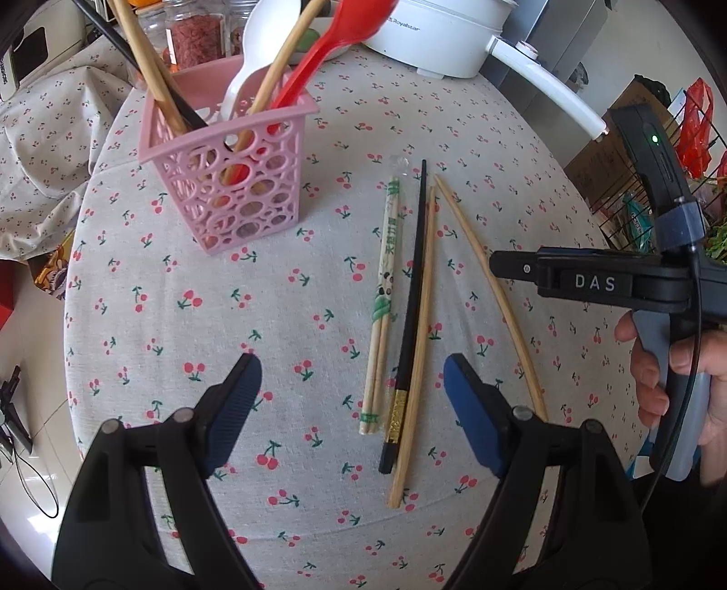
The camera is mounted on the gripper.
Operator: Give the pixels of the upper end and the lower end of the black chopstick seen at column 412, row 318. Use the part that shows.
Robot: column 424, row 160 and column 385, row 474
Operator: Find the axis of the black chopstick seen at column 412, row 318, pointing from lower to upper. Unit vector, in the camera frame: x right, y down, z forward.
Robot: [0.17, -0.90, 0.39]
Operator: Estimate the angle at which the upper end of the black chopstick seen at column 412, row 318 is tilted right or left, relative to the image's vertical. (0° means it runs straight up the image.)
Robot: Right by 7°
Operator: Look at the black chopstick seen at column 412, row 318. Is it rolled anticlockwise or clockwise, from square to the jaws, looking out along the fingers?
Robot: Clockwise
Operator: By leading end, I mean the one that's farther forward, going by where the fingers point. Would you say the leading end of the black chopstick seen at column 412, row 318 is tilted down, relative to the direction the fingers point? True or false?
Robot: False
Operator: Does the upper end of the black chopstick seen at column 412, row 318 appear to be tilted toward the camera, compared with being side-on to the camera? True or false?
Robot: False
